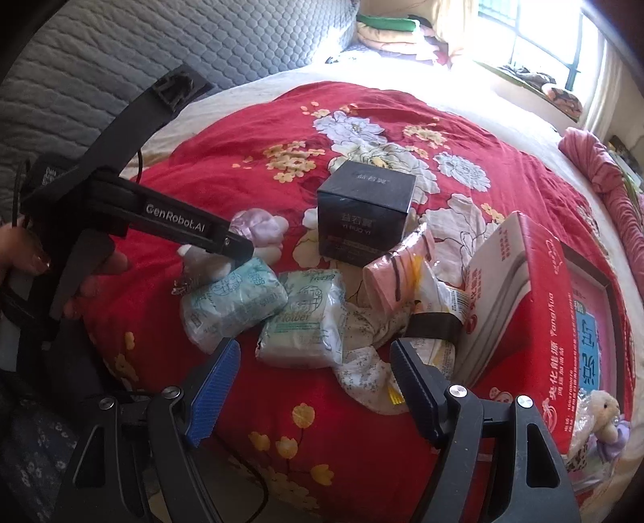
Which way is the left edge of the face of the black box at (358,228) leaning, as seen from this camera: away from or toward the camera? away
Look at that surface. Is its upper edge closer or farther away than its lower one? closer
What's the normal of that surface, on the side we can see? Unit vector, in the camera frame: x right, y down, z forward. x=-0.41, y=0.63, z=-0.66
